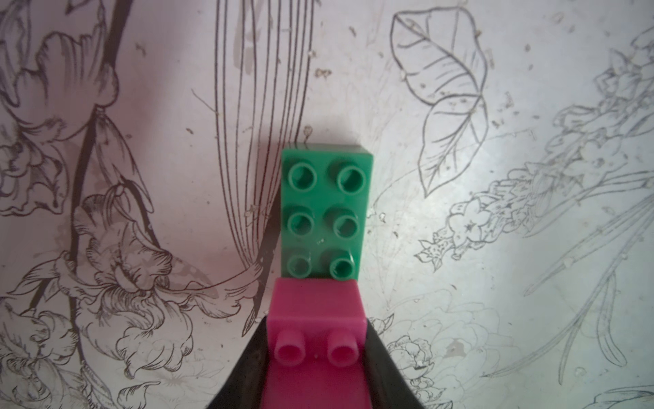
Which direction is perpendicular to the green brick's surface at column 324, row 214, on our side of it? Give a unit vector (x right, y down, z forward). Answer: x=0.04, y=0.30, z=-0.95
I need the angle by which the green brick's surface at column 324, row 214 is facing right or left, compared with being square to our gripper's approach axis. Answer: 0°
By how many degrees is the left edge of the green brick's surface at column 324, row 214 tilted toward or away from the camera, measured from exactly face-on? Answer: toward by 2°
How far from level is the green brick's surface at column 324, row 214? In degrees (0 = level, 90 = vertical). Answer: 3°
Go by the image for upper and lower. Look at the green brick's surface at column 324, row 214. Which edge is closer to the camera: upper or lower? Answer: upper
